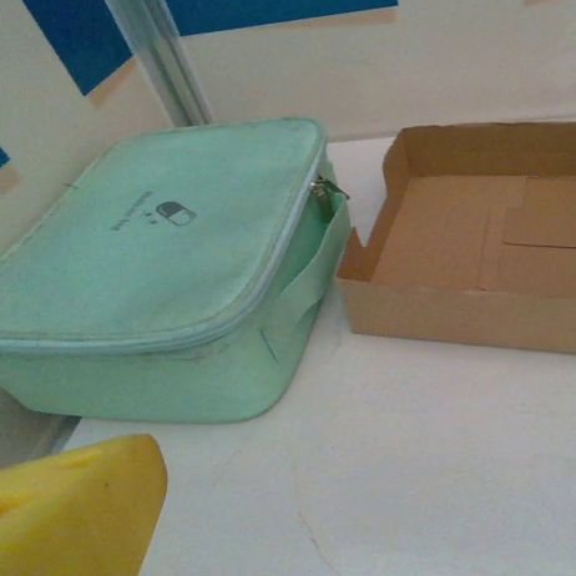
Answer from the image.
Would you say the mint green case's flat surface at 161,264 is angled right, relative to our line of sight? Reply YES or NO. NO
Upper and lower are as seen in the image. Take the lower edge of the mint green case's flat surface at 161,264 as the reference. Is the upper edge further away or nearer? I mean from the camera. further away
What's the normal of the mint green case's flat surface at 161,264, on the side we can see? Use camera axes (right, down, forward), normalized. [-0.30, -0.68, -0.67]
